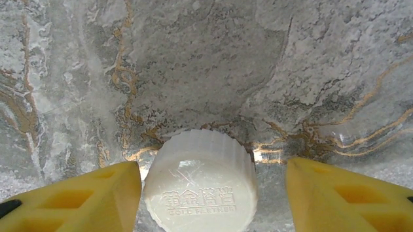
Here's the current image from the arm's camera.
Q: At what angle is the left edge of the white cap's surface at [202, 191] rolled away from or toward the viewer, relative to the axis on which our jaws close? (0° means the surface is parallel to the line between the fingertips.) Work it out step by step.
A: Normal (right, down, forward): (-0.09, 0.45, -0.89)
Line between the fingertips: (1.00, -0.02, -0.02)
Result: away by 5 degrees
